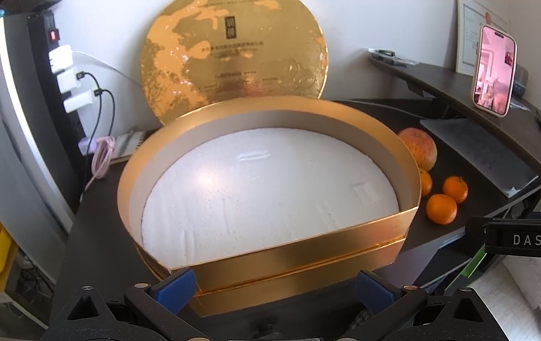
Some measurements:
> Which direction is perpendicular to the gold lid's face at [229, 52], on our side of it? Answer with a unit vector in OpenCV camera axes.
[0.14, 0.27, -0.95]
